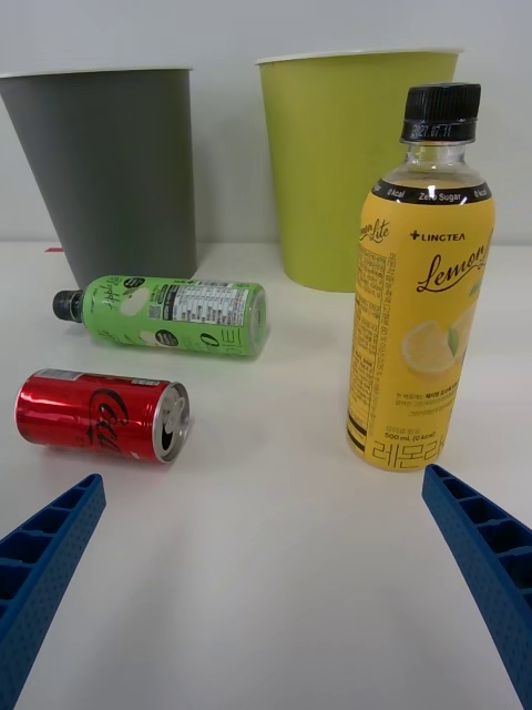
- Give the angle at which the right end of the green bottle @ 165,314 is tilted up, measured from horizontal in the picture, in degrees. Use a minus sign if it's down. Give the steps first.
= Ends: right 267,321; left 53,305
Result: -4
